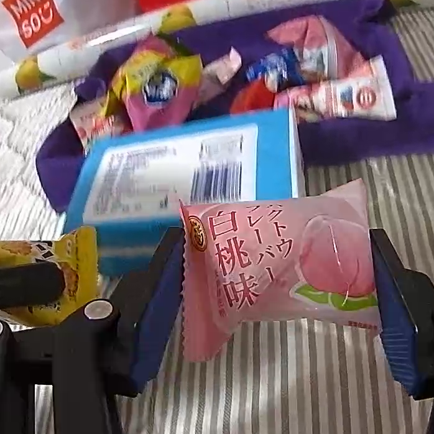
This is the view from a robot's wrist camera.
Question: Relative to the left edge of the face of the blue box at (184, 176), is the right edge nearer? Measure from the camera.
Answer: Yep

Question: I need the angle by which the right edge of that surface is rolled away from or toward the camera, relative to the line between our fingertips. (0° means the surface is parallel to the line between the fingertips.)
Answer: 12 degrees toward

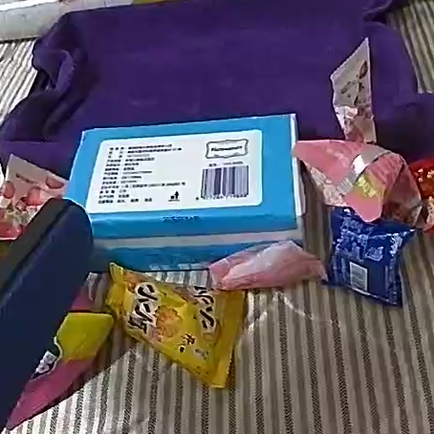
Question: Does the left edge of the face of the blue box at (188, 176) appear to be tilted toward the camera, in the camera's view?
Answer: Nope

